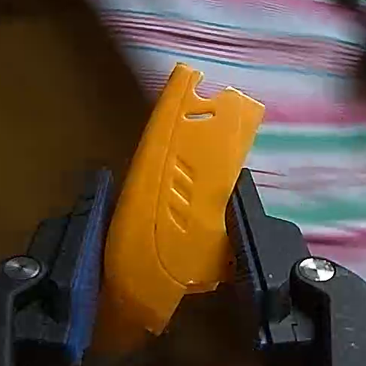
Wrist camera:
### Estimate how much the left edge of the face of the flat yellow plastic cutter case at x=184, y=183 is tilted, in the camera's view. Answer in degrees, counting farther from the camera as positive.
-10

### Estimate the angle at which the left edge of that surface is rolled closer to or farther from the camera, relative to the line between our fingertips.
6° closer to the camera

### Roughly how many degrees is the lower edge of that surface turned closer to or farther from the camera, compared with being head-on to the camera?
19° closer to the camera

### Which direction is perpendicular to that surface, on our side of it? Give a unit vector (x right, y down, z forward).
x=0.16, y=-0.33, z=-0.93

